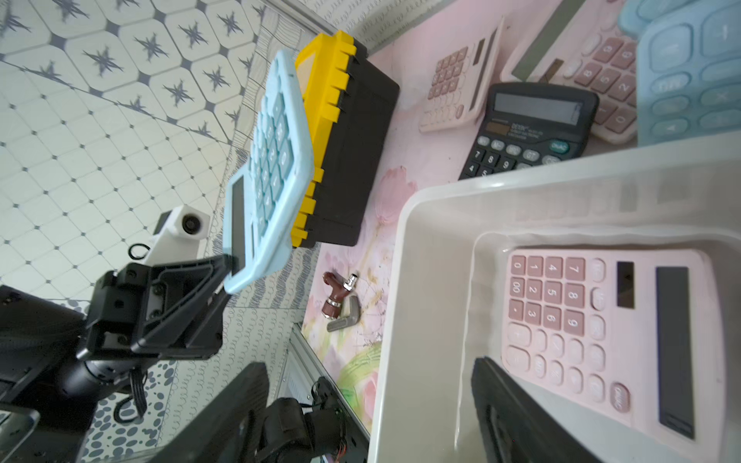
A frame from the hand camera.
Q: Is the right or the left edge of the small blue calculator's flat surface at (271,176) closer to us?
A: The right edge
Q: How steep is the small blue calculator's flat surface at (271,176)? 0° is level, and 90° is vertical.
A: 8 degrees
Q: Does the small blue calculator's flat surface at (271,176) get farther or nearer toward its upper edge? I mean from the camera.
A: Farther
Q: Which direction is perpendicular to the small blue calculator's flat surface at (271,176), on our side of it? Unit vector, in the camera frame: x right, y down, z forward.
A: (-0.79, -0.08, -0.61)
